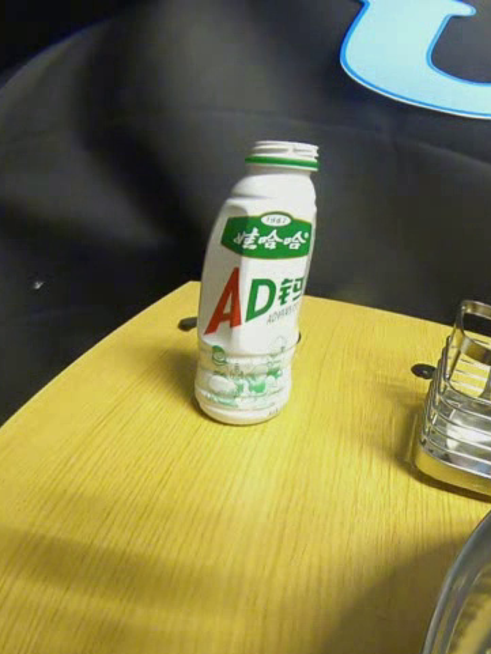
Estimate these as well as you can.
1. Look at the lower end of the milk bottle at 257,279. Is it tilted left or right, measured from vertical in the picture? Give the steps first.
Ends: lower 236,425; upper 295,141
Result: left
